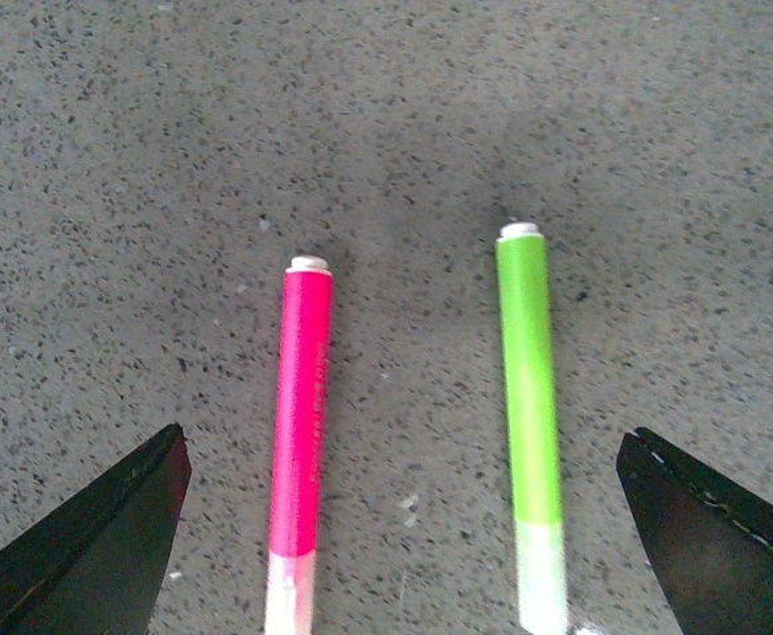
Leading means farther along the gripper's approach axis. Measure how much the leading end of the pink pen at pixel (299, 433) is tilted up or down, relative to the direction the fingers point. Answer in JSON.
{"direction": "up", "degrees": 56}
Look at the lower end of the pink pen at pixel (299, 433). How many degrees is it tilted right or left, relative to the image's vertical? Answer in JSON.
{"direction": "left", "degrees": 4}
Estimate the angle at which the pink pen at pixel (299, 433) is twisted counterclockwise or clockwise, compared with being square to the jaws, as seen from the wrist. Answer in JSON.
{"direction": "clockwise", "degrees": 3}
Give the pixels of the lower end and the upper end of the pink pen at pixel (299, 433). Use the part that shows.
(286, 634) and (310, 257)
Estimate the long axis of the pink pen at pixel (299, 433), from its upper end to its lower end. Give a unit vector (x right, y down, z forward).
[-0.05, 0.99, -0.09]
